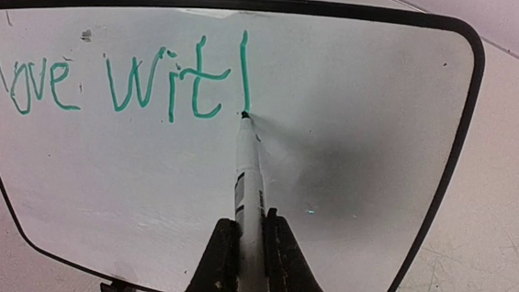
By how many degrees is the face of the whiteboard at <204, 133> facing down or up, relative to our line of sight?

28° down

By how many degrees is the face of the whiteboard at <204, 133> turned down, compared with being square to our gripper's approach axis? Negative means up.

-10

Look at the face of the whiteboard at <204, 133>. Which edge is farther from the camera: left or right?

Left

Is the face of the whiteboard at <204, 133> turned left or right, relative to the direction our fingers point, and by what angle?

8° left

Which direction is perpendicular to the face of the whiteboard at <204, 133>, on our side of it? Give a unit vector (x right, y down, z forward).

(-0.11, 0.49, -0.86)

